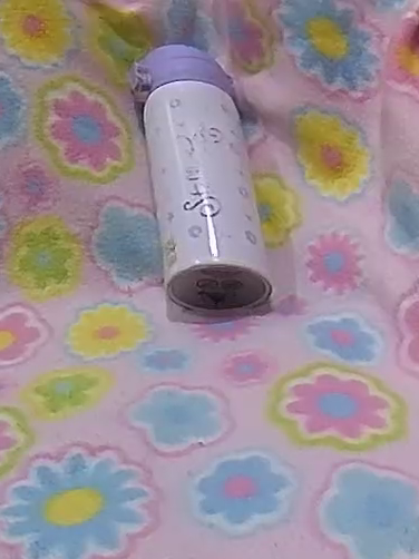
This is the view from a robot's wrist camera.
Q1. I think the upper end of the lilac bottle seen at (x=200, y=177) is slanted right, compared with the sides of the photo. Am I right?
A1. nope

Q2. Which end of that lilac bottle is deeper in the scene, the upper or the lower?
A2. upper

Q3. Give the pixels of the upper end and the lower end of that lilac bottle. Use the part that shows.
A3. (x=170, y=44) and (x=222, y=312)

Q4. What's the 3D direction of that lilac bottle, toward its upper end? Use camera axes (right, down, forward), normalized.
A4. x=-0.08, y=-0.86, z=0.50

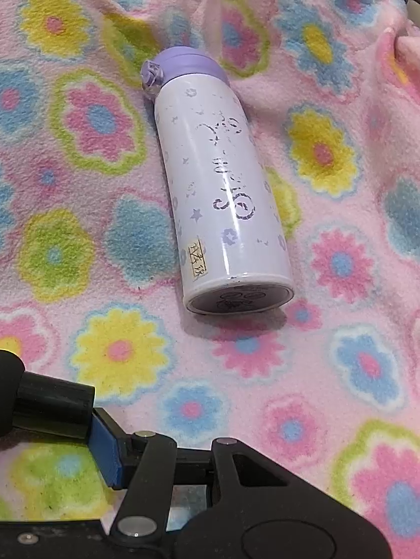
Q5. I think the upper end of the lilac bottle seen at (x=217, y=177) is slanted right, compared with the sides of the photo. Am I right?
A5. nope

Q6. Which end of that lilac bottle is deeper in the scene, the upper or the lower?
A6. upper

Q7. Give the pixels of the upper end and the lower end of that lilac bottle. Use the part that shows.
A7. (x=175, y=46) and (x=240, y=313)

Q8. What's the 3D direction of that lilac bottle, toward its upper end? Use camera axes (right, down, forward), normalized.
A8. x=-0.10, y=-0.93, z=0.35

